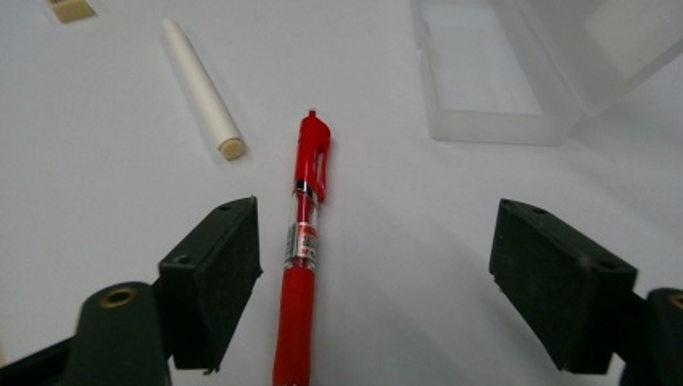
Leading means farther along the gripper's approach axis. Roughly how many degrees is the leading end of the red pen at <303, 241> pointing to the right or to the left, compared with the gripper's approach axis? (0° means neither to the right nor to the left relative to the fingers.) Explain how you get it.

Ends: upper <316, 111>; lower <289, 385>
Axis, lower to upper (right, down, forward): x=0.02, y=-0.78, z=0.62
Fingers: x=-0.01, y=-0.31, z=0.95
Result: 1 degree right

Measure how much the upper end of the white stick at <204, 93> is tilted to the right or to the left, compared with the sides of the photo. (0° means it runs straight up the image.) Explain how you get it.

Ends: upper <165, 19>; lower <237, 157>
Result: 28 degrees left

